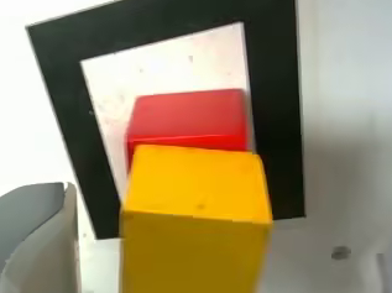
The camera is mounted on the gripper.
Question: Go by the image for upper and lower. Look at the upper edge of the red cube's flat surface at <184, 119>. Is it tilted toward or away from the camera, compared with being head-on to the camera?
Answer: Away from the camera.

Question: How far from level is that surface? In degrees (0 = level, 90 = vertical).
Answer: 89°.

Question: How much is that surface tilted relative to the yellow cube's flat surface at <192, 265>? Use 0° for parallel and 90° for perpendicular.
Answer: 86°.

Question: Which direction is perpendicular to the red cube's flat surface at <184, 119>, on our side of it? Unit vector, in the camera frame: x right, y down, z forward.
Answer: [-0.03, -0.88, -0.47]

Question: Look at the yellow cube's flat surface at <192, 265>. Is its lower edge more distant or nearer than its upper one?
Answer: More distant.

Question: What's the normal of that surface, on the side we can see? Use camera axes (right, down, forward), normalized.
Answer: [-0.01, 0.41, -0.91]

